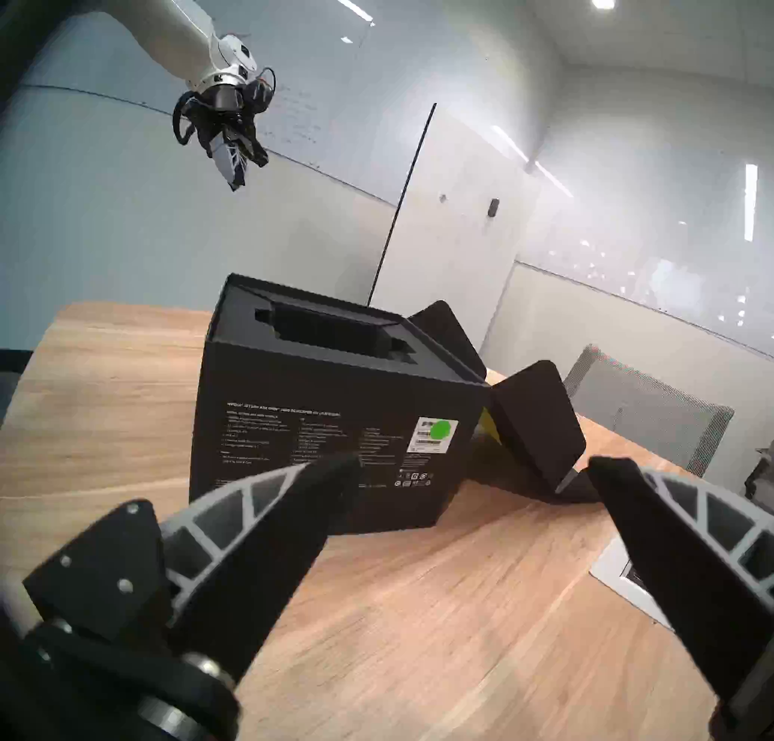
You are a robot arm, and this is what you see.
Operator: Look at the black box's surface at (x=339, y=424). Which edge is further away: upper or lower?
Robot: Lower.
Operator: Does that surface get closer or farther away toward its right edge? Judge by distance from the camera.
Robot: Farther away.
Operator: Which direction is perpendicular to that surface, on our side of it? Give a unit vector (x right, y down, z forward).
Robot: (0.31, 0.40, -0.87)
